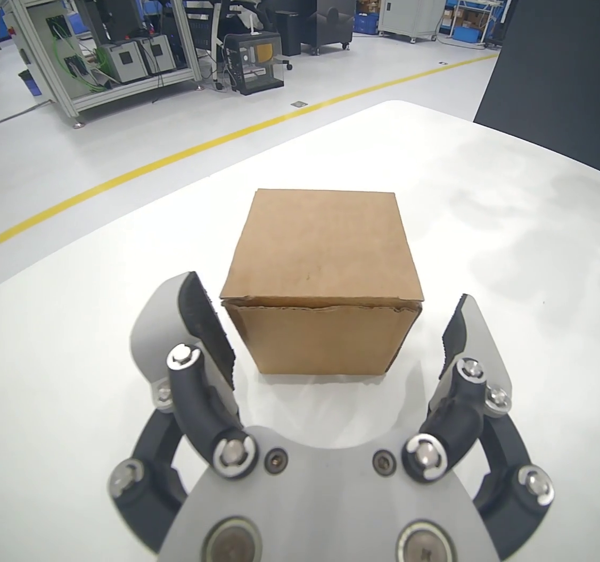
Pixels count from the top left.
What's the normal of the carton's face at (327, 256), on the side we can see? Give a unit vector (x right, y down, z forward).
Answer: [-0.08, -0.61, -0.79]
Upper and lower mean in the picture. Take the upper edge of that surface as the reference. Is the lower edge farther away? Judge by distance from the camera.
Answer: No.
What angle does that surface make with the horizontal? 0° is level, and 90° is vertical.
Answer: 1°.
